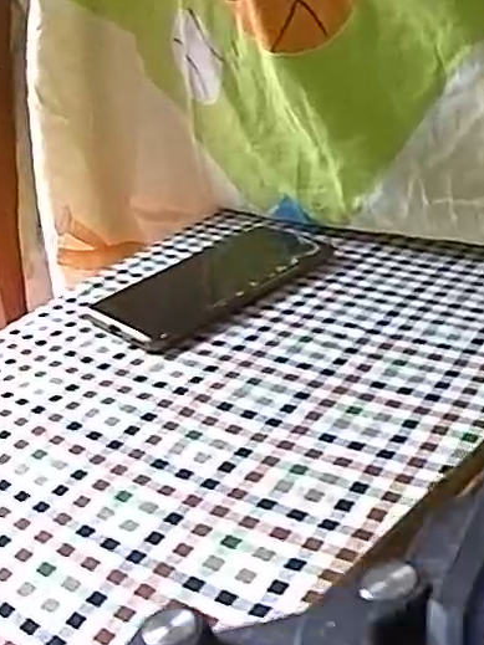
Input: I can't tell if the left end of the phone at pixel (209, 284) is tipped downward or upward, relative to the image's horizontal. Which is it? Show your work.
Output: Ends: left (97, 341); right (324, 230)
Result: down
